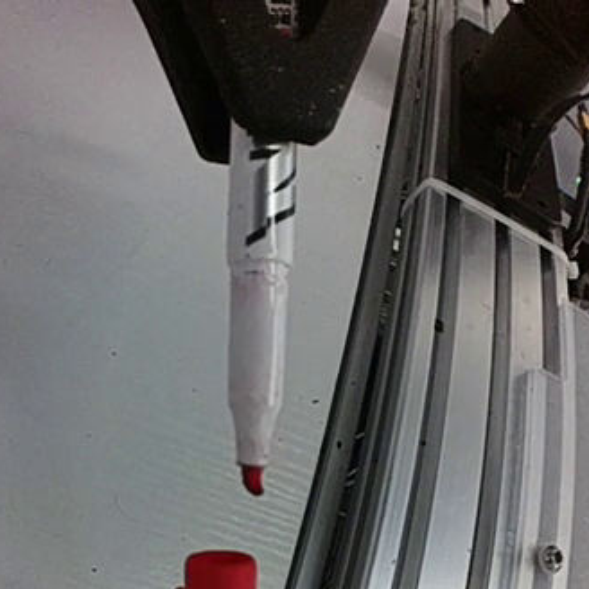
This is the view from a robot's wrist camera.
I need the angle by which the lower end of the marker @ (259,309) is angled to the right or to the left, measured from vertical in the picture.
1 deg to the left.
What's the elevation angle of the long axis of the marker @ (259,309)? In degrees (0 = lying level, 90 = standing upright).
28 deg.
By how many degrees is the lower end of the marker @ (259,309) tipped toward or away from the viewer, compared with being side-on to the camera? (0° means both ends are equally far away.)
4 deg toward the viewer.
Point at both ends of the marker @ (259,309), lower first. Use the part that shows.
(254,494) and (263,125)
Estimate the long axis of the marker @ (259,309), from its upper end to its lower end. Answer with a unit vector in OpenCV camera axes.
[-0.03, 1.00, -0.09]
